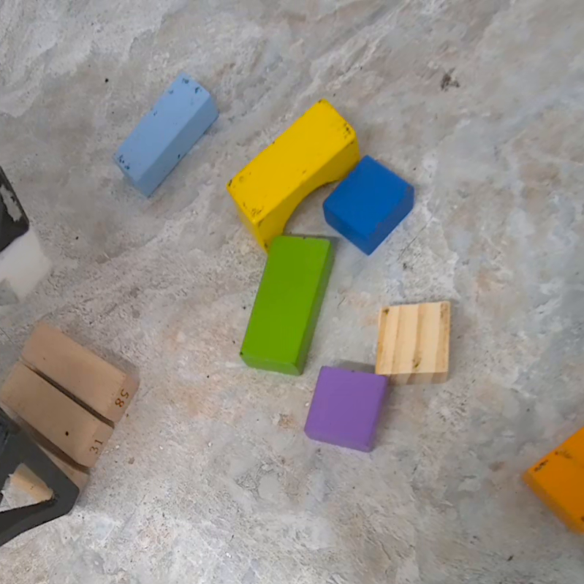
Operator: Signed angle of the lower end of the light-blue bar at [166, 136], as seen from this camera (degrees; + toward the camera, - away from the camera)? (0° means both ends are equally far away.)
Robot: 11
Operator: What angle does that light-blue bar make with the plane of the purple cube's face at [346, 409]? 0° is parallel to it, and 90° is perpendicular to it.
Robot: 0 degrees
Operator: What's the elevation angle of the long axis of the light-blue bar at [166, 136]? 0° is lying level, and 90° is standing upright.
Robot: 0 degrees
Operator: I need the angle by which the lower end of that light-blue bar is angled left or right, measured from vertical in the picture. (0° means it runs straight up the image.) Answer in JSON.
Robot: {"direction": "left", "degrees": 40}
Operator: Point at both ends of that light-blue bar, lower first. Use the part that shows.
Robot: [129, 181] and [206, 88]
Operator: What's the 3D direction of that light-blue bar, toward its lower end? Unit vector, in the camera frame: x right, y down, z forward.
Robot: (-0.71, 0.68, -0.18)
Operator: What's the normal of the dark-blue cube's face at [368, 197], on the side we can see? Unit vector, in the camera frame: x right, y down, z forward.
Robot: (-0.18, -0.45, -0.88)
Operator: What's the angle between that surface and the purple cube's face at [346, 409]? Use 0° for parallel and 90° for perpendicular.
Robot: 3 degrees
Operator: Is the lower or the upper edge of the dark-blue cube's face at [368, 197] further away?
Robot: the upper edge
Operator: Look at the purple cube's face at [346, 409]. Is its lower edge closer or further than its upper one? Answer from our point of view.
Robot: closer
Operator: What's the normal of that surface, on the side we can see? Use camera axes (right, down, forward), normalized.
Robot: (-0.22, -0.46, -0.86)
